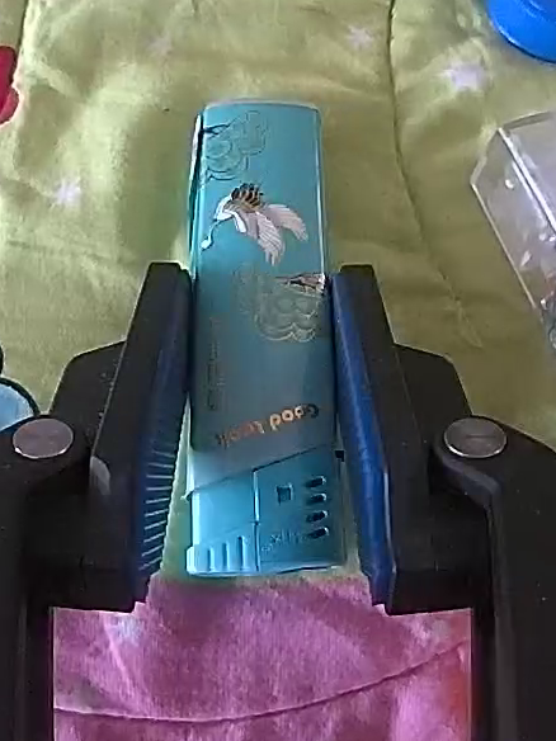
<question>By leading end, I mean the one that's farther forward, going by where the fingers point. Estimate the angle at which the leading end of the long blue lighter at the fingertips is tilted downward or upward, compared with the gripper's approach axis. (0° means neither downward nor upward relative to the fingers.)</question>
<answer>41° upward.</answer>
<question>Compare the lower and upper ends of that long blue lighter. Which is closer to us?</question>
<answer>The lower end.</answer>
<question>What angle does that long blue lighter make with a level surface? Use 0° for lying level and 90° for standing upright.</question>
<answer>6°.</answer>
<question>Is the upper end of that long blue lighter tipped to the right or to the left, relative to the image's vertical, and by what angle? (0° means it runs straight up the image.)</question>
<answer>3° to the left.</answer>
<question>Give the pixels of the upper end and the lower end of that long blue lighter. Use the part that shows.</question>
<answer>(x=248, y=101) and (x=269, y=575)</answer>
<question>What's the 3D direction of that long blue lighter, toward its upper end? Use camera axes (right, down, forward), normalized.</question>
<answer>(-0.05, -0.97, 0.22)</answer>
